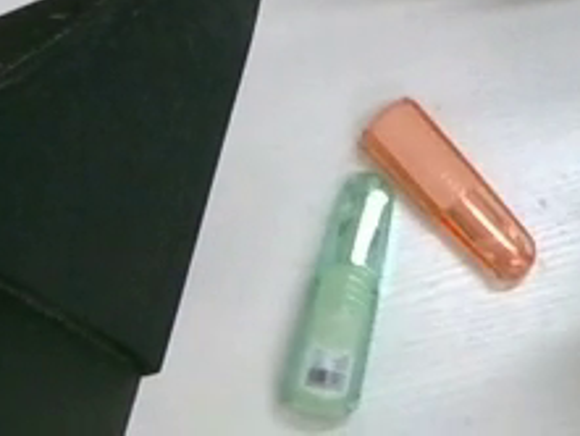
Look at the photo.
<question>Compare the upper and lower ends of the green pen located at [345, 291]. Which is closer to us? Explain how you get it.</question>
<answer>Ends: lower [314, 419]; upper [373, 175]
Axis, upper to lower (right, down, forward): (-0.24, 0.90, -0.35)
Result: Lower</answer>
